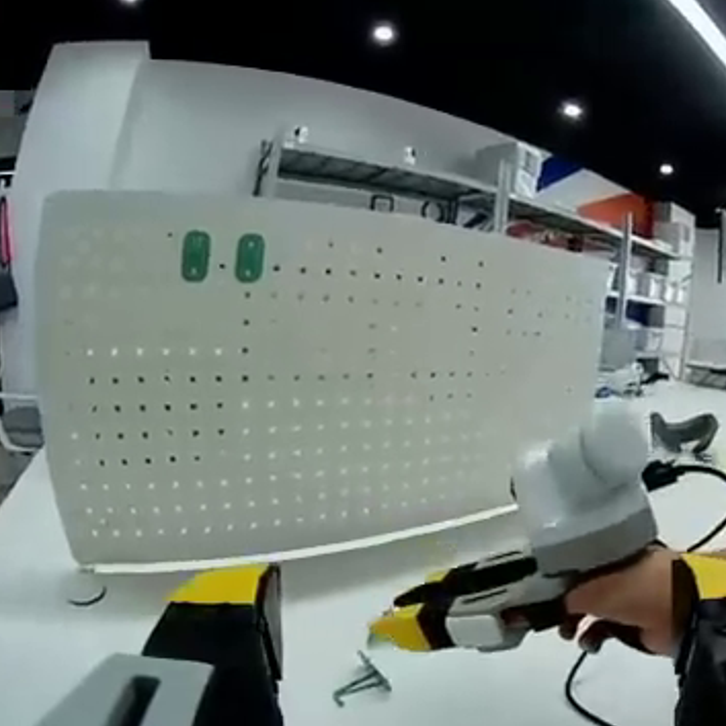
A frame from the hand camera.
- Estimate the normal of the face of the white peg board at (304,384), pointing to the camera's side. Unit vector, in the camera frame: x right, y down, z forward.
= [0.36, 0.17, -0.92]
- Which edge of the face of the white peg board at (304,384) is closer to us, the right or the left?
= left
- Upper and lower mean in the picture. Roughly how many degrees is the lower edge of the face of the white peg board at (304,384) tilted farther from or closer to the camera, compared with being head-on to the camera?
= farther by 13°
